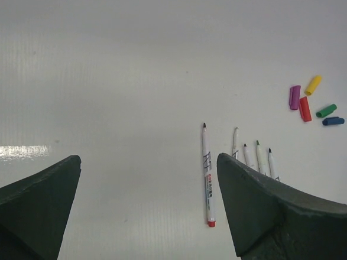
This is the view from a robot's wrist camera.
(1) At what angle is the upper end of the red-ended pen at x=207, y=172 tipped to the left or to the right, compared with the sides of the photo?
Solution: Left by 5 degrees.
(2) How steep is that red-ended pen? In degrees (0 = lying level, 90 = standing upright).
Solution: 0 degrees.
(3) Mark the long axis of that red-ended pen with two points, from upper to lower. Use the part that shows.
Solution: x=203, y=123 and x=212, y=227
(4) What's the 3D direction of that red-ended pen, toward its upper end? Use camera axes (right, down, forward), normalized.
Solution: (-0.07, -1.00, 0.04)
